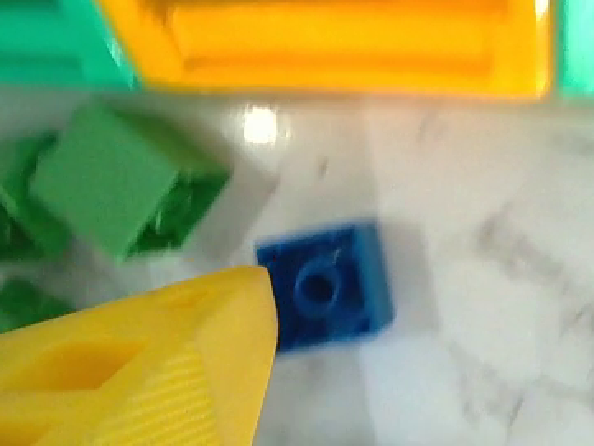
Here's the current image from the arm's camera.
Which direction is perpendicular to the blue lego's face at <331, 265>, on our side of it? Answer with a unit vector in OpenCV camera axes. [-0.42, 0.06, -0.91]
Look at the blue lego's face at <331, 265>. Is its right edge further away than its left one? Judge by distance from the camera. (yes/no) No
